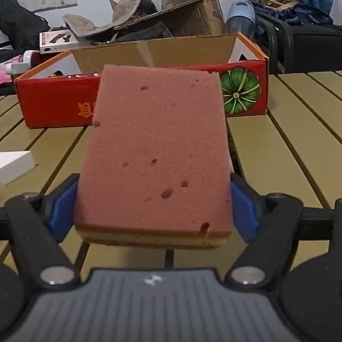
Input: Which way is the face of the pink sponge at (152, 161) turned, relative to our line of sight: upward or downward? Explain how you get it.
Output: Normal (right, down, forward): [0.07, -0.49, -0.87]
Result: Upward
